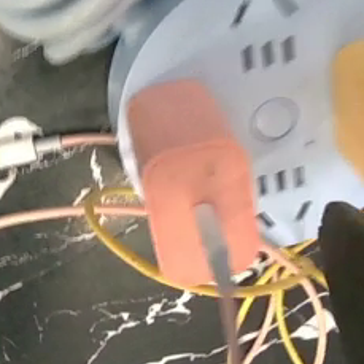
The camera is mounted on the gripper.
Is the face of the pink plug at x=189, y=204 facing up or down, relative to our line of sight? Down
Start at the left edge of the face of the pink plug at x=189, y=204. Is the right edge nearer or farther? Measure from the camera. Farther
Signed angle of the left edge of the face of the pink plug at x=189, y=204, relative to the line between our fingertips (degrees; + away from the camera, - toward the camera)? -7
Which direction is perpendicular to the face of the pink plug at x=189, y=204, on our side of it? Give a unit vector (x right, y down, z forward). (0.16, 0.47, -0.87)
